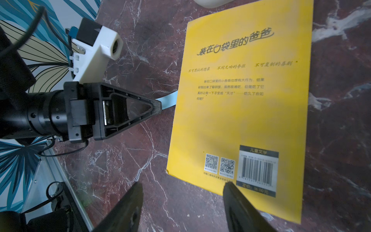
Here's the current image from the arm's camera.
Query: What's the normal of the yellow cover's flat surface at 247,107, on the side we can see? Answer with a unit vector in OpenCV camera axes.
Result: [-0.45, -0.14, -0.88]
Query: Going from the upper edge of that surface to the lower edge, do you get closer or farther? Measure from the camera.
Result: closer
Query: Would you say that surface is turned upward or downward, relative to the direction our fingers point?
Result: up
